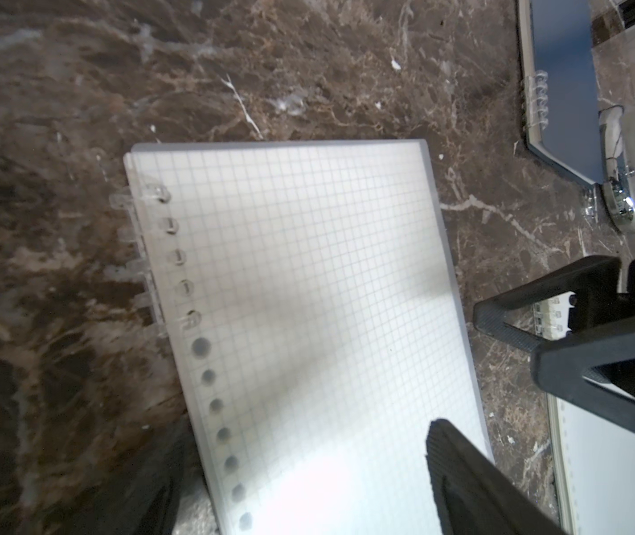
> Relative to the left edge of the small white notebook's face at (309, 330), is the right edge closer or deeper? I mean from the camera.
deeper
